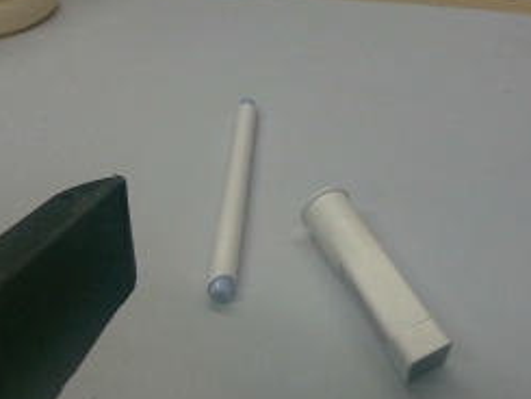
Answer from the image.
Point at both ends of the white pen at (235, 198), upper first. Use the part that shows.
(250, 99) and (219, 302)
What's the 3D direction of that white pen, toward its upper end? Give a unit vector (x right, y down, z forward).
[0.06, -0.72, 0.69]
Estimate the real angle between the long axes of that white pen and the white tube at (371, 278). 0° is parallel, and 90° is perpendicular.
25 deg
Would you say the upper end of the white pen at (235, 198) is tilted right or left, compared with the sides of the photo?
right
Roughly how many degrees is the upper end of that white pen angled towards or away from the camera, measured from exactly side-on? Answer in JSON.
{"direction": "away", "degrees": 46}
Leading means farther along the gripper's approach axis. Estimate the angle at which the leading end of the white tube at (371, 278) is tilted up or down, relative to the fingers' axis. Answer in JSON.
{"direction": "up", "degrees": 24}
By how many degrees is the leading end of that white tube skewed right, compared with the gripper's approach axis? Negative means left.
-27
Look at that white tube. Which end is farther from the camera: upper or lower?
upper
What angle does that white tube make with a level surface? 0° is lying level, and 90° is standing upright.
0 deg
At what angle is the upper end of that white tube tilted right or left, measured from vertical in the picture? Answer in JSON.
{"direction": "left", "degrees": 34}
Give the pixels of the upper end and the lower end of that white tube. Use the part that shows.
(315, 195) and (432, 370)
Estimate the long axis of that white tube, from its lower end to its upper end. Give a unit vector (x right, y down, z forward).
[-0.36, -0.65, 0.67]
